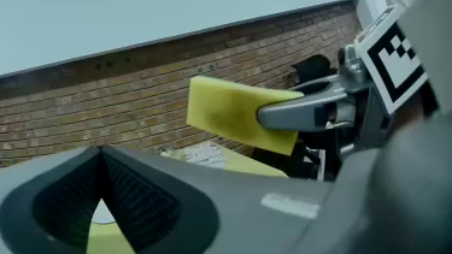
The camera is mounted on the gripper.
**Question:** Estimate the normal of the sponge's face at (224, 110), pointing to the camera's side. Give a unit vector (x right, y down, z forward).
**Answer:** [-0.33, 0.34, -0.88]

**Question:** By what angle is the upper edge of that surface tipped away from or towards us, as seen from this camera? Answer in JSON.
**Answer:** {"direction": "towards", "degrees": 17}

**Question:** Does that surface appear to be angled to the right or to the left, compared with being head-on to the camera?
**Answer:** Left

